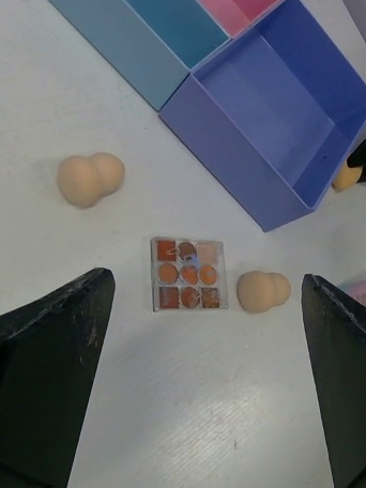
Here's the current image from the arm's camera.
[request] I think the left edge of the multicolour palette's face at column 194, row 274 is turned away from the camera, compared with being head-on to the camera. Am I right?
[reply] Nope.
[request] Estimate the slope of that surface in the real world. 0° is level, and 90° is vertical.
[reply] 3°.
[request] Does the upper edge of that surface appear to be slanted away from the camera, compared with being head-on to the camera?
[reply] Yep.
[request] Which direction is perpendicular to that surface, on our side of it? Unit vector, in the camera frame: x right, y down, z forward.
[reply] (0.41, -0.28, -0.87)
